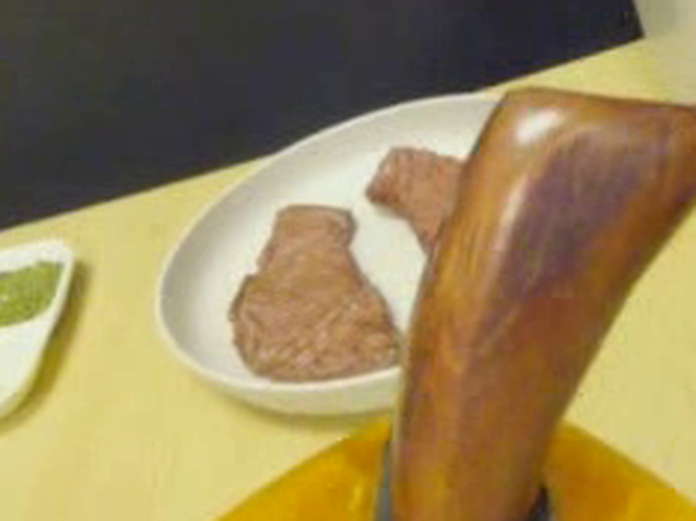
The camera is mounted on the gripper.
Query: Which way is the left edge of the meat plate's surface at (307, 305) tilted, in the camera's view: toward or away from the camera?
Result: away
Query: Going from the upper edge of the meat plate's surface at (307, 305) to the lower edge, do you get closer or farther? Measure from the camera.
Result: closer
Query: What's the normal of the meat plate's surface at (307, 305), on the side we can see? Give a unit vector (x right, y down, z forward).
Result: [-0.33, -0.76, -0.55]
